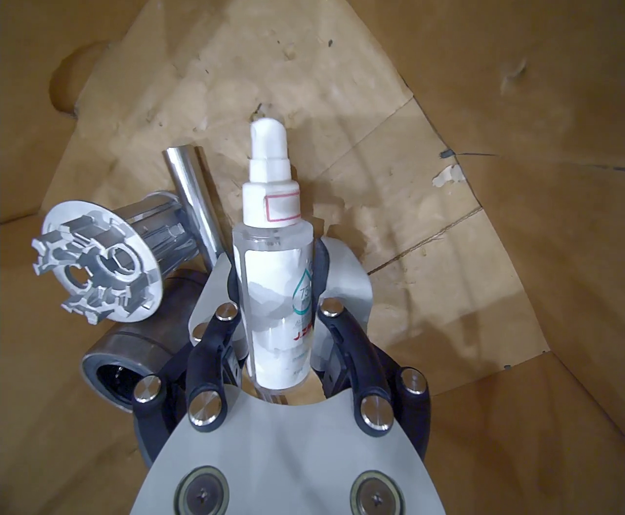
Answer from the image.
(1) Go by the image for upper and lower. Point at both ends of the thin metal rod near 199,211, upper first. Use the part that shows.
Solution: 177,146 and 218,269
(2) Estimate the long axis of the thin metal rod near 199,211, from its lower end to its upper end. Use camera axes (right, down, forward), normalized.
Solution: (-0.15, -0.91, -0.40)
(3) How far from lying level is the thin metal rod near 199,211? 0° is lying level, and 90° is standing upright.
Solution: 1 deg
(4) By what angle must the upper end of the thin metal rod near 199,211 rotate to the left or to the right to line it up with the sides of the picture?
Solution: turn it right by 18 deg
